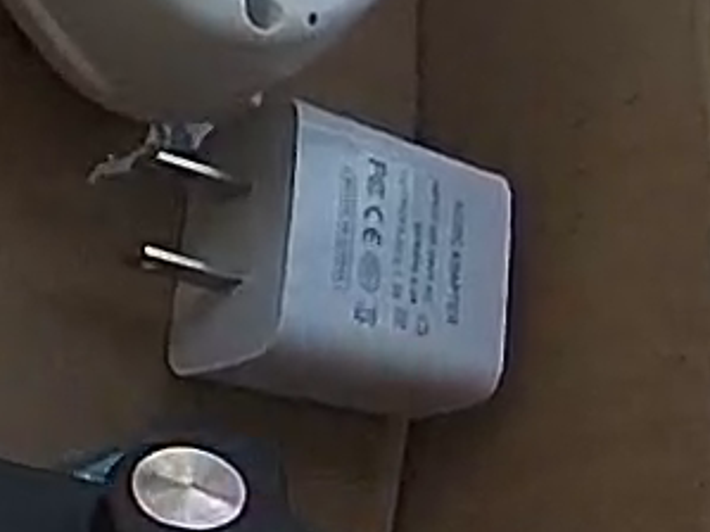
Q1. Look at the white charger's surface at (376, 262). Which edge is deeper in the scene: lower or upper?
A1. Upper.

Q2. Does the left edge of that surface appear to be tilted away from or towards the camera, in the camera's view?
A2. Towards.

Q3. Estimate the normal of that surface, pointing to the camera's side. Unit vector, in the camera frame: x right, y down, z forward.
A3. x=0.70, y=-0.18, z=-0.69

